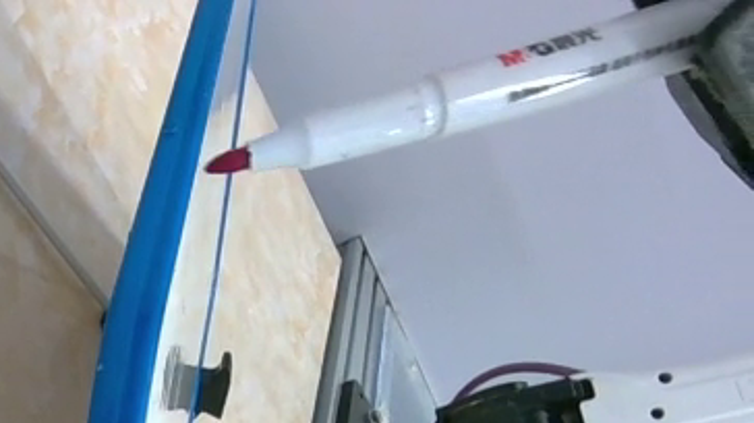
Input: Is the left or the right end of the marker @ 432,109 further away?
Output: right
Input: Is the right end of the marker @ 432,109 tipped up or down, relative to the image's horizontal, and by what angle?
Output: up by 16 degrees
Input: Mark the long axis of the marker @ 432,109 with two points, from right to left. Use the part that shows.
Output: 725,23 and 206,174
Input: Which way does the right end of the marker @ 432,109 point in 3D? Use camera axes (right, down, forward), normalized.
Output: [0.93, -0.22, 0.29]
